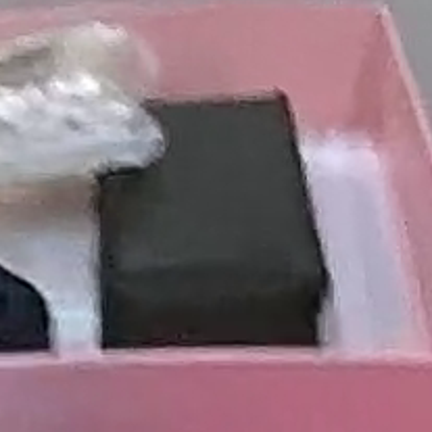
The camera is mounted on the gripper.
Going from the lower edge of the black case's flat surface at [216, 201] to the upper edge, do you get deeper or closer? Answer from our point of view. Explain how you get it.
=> Normal (right, down, forward): (-0.04, -0.91, -0.42)
Result: Deeper
